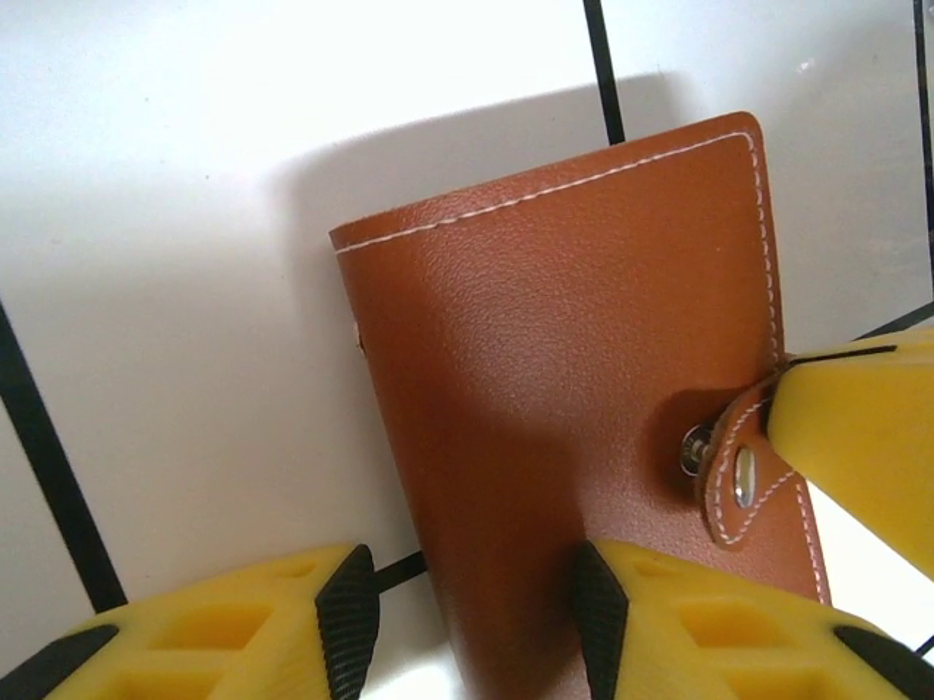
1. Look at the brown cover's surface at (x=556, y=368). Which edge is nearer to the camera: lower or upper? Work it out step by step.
Normal (right, down, forward): [0.39, 0.15, -0.91]
Result: upper
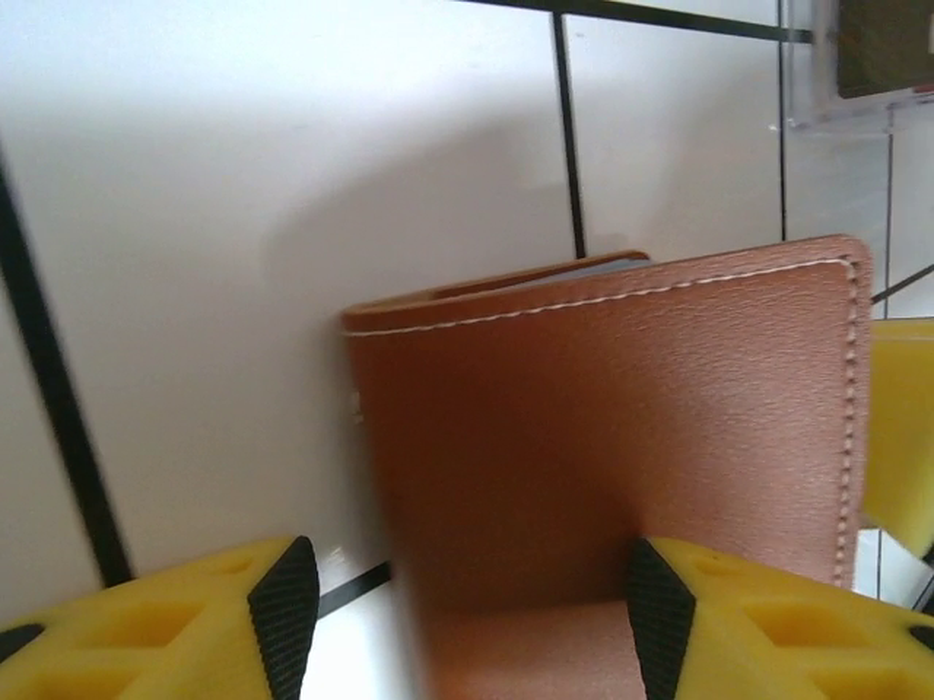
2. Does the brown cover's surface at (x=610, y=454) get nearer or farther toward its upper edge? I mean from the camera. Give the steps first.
Normal (right, down, forward): [0.03, 0.29, -0.96]
Result: nearer
